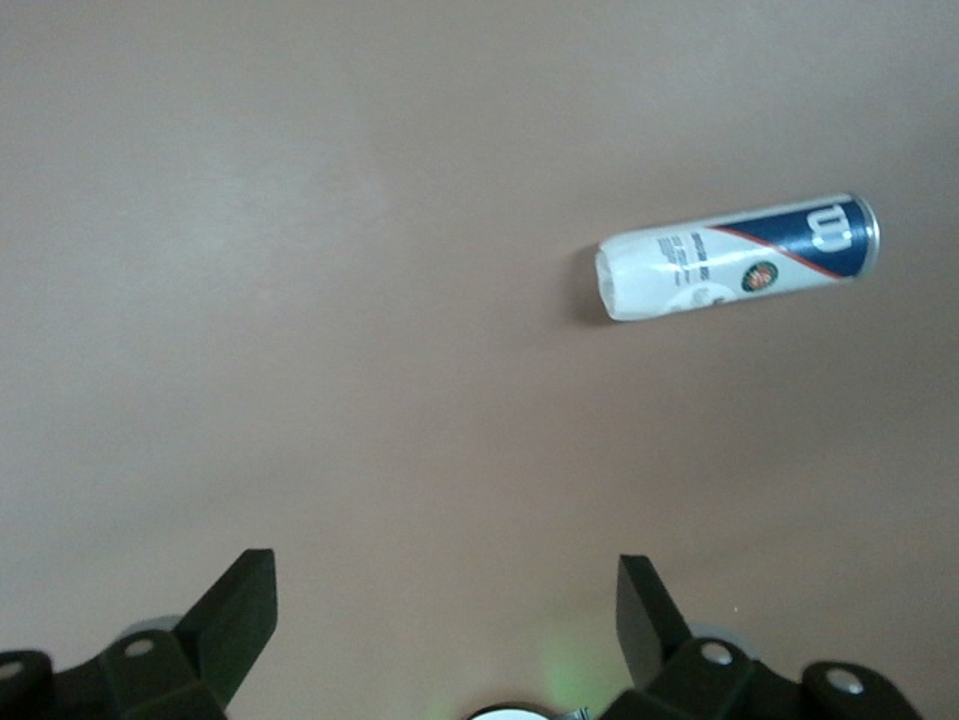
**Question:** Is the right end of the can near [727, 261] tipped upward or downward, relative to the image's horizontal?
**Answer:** upward

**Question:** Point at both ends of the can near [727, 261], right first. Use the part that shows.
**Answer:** [879, 230] and [598, 287]

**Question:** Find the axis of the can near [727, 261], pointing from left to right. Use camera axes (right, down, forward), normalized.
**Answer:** [0.98, -0.20, -0.05]

